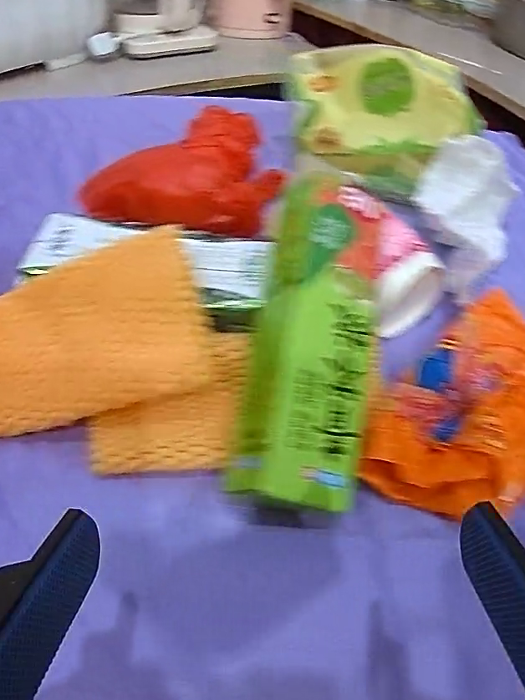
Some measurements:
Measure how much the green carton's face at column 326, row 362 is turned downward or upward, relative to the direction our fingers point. 32° up
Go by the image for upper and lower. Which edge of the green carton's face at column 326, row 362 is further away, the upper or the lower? upper
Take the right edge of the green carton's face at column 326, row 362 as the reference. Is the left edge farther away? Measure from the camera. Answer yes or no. no
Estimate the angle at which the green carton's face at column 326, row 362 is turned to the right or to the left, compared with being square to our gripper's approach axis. 31° right
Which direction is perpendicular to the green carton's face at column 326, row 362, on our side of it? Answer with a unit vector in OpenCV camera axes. [0.45, -0.27, -0.85]
